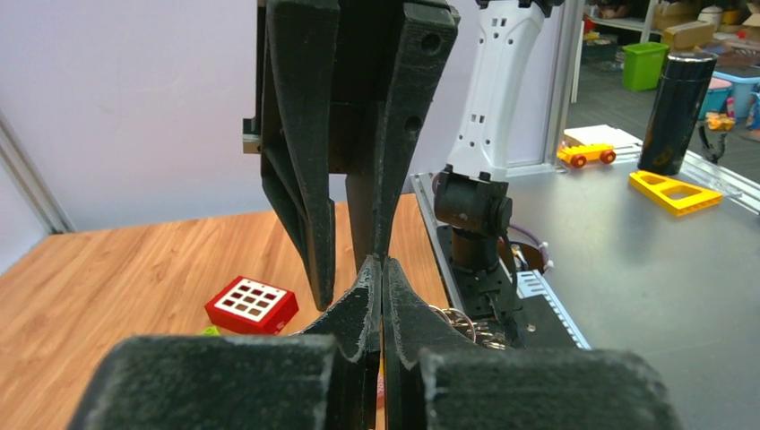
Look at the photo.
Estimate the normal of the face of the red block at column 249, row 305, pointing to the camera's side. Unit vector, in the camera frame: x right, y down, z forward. (-0.10, -0.84, -0.53)
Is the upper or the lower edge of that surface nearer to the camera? lower
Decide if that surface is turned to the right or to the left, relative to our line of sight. left
